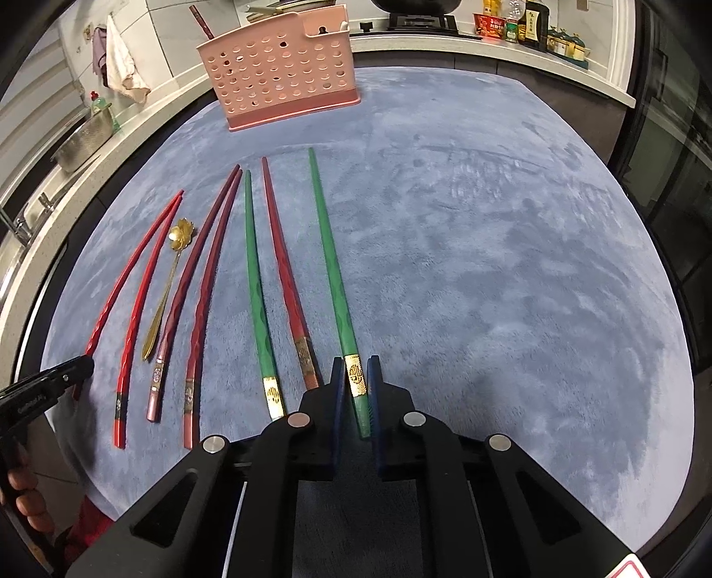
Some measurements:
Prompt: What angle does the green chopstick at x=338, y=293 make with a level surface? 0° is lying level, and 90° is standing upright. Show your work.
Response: Ends: lower x=369, y=437; upper x=310, y=148
Axis, upper to lower (right, down, forward): [0.20, 0.81, -0.55]
Up: [-0.14, -0.52, -0.84]
Result: 1°

